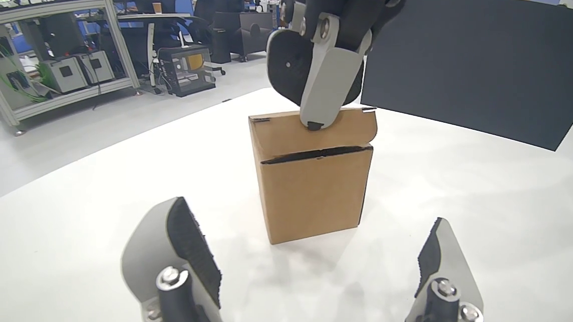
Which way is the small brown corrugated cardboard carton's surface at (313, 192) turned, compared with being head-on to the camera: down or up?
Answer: Down.
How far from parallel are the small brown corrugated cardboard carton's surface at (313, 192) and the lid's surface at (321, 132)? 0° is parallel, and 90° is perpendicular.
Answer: 11°.
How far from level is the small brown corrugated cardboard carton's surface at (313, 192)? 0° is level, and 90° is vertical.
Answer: 87°.
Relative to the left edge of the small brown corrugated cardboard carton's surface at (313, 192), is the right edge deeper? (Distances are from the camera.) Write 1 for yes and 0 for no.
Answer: 1
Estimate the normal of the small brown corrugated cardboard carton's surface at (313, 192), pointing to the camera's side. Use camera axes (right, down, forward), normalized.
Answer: [0.17, 0.44, -0.88]
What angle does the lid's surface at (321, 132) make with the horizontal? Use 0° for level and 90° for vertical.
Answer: 76°.
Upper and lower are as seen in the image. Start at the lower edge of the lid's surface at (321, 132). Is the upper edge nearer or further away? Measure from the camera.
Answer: Nearer.
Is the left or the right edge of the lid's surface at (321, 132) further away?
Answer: The right edge.
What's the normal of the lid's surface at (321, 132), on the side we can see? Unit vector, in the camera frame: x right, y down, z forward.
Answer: [0.17, 0.26, -0.95]
